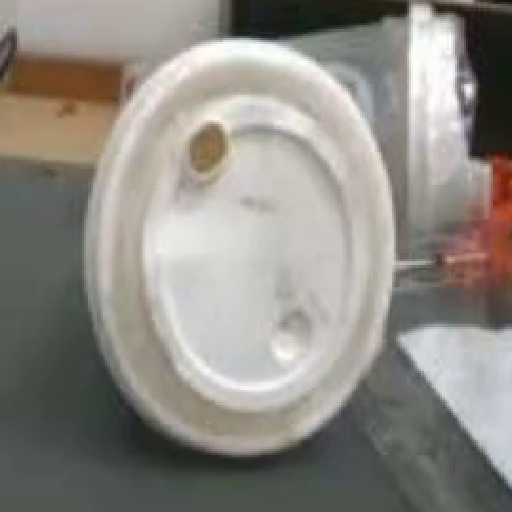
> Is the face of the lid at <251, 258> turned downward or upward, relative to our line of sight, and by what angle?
downward by 3 degrees
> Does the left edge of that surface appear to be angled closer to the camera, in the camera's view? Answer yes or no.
yes
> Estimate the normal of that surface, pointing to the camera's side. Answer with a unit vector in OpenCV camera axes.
x=0.27, y=0.05, z=-0.96
